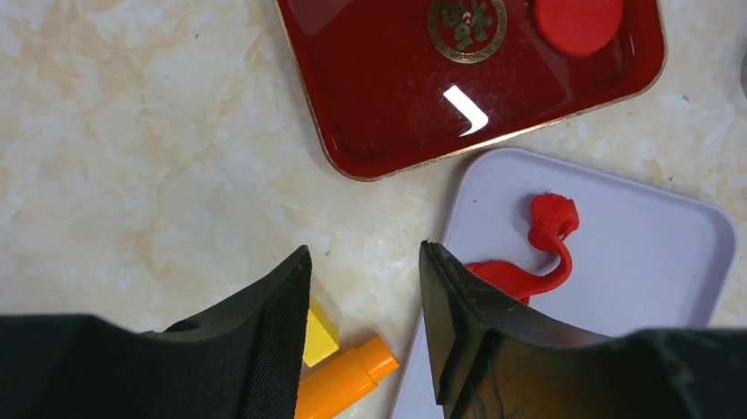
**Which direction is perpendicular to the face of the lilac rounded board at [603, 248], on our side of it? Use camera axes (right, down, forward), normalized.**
x=0.10, y=0.14, z=-0.98

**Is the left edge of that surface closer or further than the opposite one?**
Closer.

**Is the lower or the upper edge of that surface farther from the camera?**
Lower.

